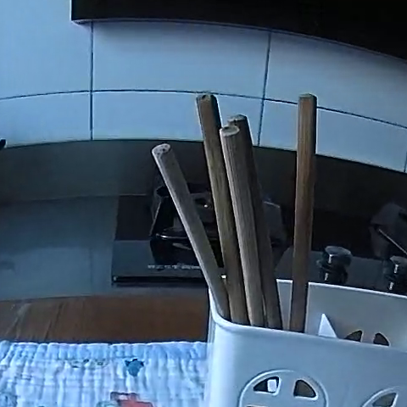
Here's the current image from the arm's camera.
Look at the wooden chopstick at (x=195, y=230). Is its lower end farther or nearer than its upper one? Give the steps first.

Ends: lower (x=227, y=318); upper (x=160, y=144)
Axis, upper to lower (right, down, forward): (0.26, 0.80, 0.54)
Result: Farther.

